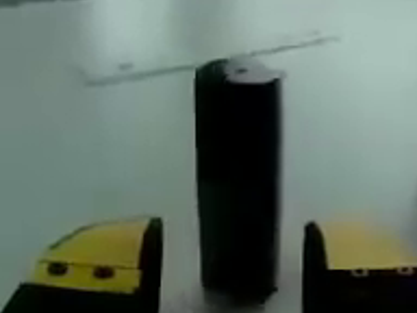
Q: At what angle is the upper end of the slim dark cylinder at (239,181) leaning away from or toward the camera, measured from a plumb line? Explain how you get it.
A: Ends: upper (239,59); lower (238,301)
Axis, lower to upper (right, down, forward): [-0.03, -0.87, -0.49]
Up: [-0.05, -0.89, -0.46]
Result: toward by 2°
